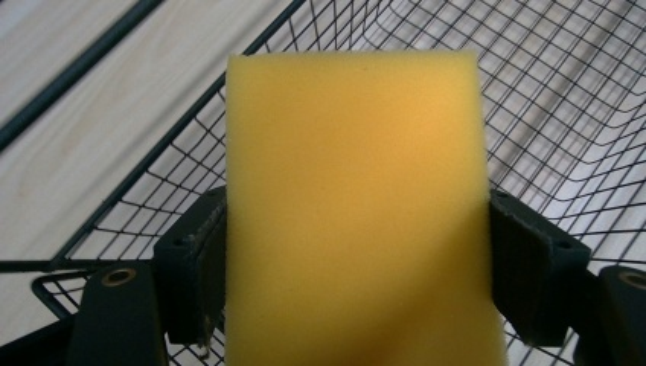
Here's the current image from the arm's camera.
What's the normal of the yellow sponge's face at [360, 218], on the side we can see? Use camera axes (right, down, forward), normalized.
[0.03, -0.07, -1.00]
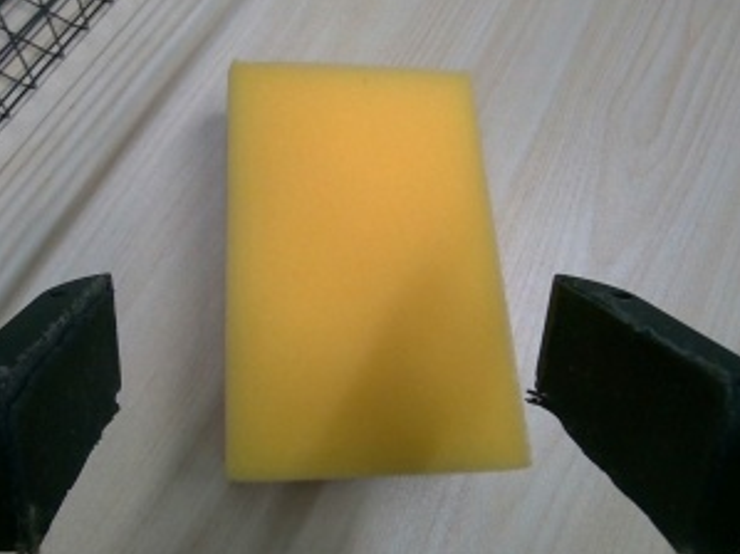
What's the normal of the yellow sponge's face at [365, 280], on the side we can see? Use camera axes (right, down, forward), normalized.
[0.25, -0.27, -0.93]
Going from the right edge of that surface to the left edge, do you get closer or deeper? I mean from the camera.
Closer.
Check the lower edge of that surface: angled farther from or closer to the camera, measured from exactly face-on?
Closer.
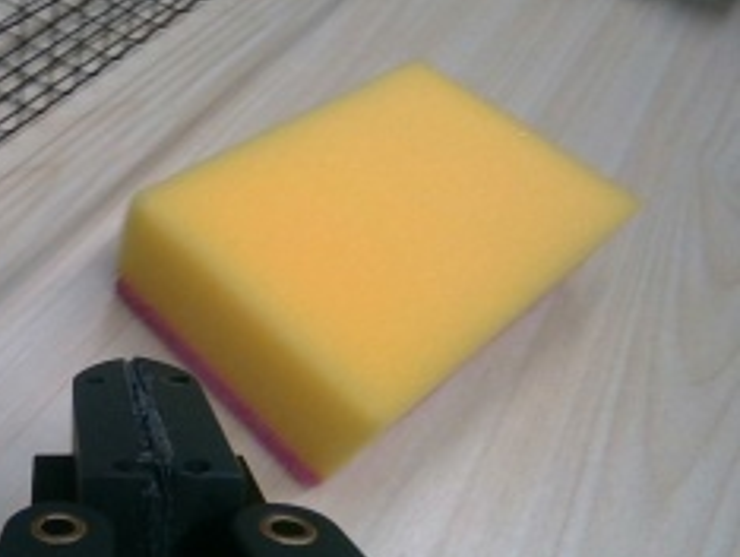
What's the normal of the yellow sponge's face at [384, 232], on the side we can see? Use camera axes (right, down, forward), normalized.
[0.40, -0.62, -0.67]
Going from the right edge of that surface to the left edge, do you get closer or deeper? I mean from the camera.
Closer.
